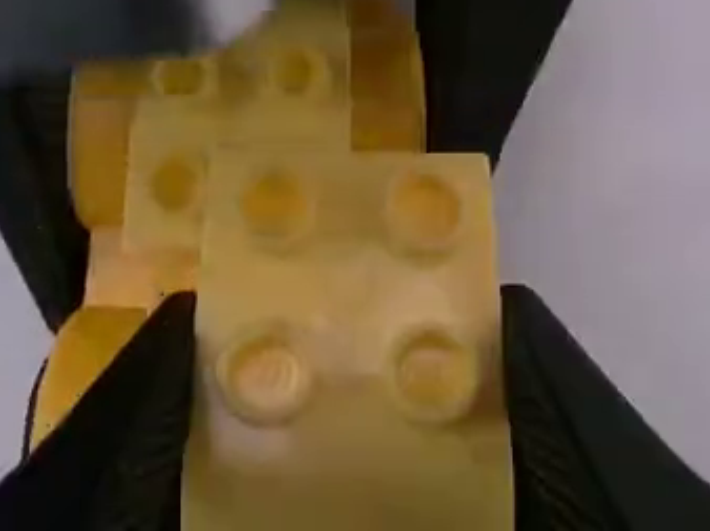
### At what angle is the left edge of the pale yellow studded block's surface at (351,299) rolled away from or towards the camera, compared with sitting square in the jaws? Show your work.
Normal (right, down, forward): x=-0.01, y=-0.28, z=-0.96
Line between the fingertips: x=1.00, y=-0.01, z=-0.01
Result: 0°

